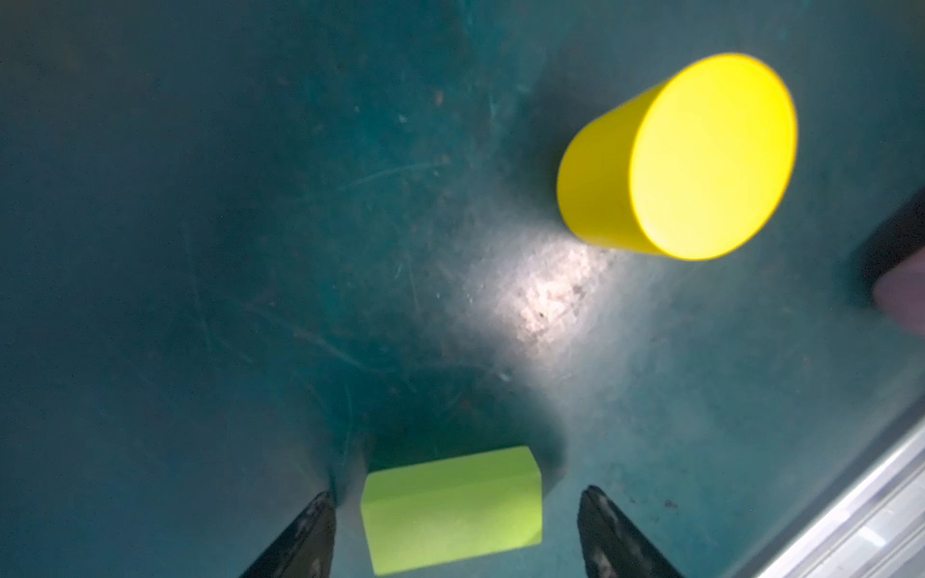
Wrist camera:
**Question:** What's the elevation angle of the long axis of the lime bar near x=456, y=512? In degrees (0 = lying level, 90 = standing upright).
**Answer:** 0°

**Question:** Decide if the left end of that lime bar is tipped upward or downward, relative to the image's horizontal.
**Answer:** downward

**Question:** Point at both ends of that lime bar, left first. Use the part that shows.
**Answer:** x=362, y=531 and x=545, y=493

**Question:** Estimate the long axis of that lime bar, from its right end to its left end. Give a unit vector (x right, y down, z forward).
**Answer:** (-0.99, 0.14, -0.09)

